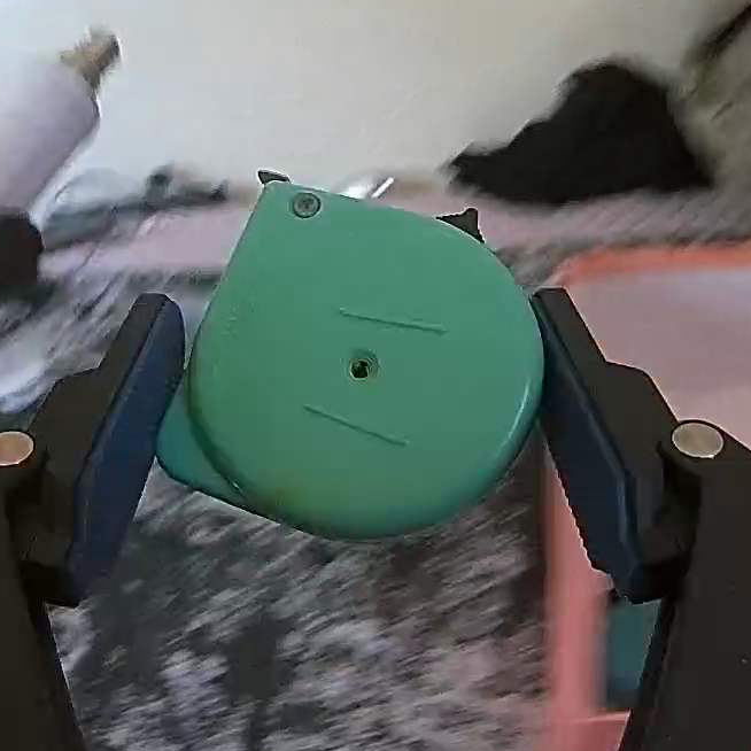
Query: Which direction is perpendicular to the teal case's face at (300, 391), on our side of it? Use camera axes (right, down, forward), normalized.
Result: x=-0.03, y=-0.21, z=-0.98
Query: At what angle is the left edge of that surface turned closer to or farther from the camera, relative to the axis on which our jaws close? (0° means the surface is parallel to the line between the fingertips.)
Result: farther from the camera by 4°
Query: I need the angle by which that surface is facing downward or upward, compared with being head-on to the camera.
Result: upward by 11°
